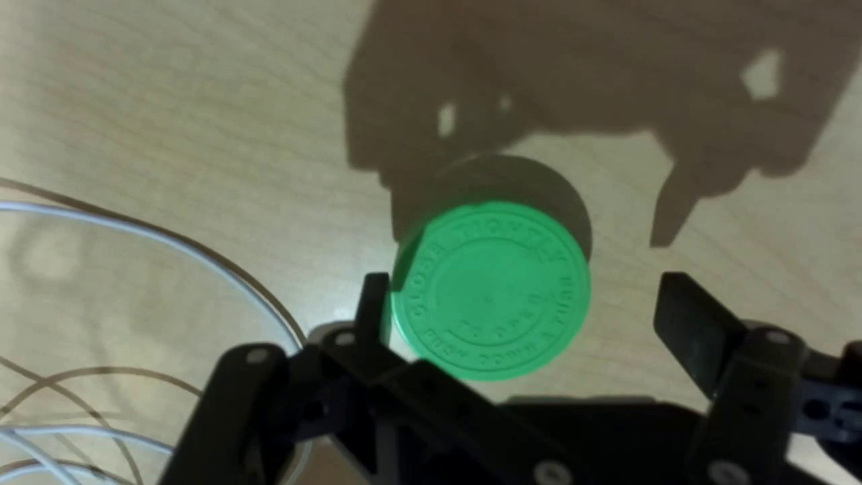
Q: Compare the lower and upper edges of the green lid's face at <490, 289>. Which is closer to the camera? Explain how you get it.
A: Normal (right, down, forward): x=-0.02, y=0.30, z=-0.95
Result: Upper.
